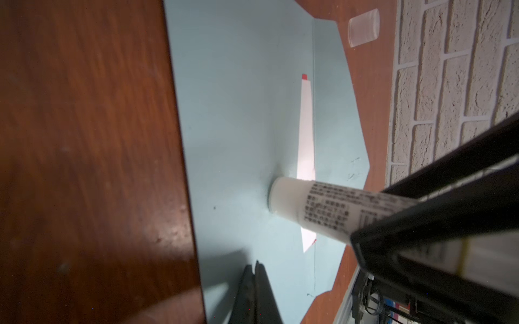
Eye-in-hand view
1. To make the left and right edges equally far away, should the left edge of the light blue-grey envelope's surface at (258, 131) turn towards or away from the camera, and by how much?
turn it away from the camera by 49°
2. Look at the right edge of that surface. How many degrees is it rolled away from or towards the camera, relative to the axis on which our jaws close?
away by 47°
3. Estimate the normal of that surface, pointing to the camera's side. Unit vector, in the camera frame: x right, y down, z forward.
[0.76, 0.07, -0.64]
